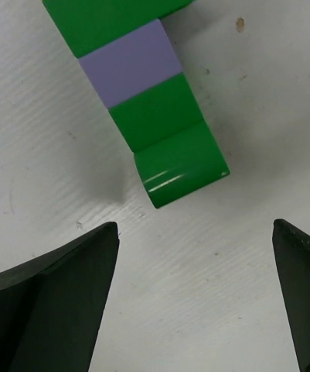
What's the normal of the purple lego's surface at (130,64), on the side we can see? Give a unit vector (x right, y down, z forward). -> [0.03, 0.49, -0.87]
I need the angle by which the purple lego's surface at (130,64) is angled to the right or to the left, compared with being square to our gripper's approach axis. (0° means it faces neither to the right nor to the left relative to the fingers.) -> Right by 11 degrees
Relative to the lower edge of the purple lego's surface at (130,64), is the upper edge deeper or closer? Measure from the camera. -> Closer
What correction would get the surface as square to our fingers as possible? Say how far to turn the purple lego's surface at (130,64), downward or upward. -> Turn it down by 19 degrees
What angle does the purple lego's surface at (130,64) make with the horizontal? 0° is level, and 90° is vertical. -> 5 degrees
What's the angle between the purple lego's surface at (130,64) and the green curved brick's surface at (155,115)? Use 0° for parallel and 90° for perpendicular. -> 4 degrees
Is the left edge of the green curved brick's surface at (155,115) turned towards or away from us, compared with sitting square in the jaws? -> Towards
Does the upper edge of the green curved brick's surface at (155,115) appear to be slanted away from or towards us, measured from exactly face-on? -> Towards
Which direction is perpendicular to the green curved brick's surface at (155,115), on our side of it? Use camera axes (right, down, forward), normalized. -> [0.01, 0.44, -0.90]
